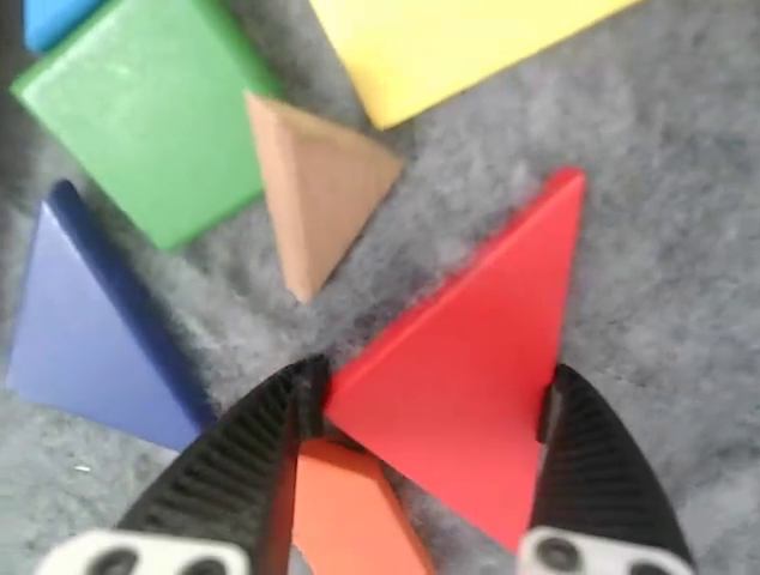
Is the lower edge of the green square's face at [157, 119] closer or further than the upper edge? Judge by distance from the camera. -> Further
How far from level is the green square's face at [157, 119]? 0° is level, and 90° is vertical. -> 3 degrees
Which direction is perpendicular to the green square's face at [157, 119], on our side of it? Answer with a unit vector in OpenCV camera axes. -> [0.03, 0.46, -0.89]
